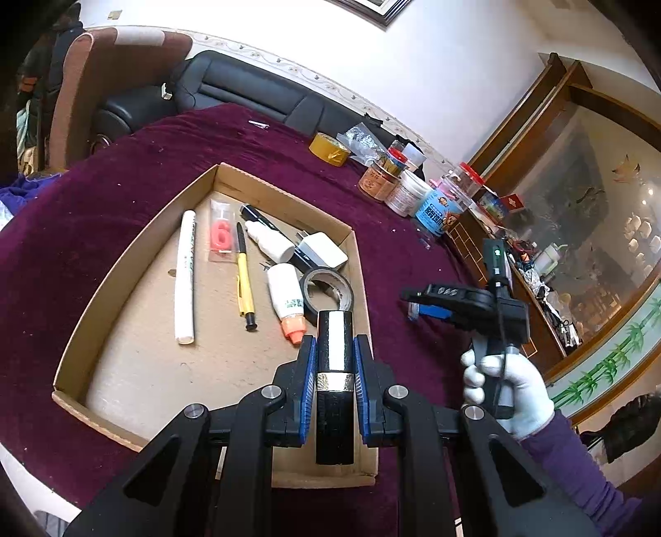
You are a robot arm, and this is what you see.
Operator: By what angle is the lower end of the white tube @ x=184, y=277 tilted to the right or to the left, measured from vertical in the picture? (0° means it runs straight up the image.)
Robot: left by 3 degrees
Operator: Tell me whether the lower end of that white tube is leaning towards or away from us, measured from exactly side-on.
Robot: towards
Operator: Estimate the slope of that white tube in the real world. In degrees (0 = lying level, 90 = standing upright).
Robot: 1 degree
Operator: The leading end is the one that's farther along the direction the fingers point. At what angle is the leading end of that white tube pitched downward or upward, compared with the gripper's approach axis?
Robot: up by 41 degrees
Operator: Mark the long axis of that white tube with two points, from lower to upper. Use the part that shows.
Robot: x=184, y=344 and x=190, y=210
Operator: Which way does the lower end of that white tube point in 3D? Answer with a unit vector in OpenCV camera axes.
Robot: (0.30, 0.77, -0.56)
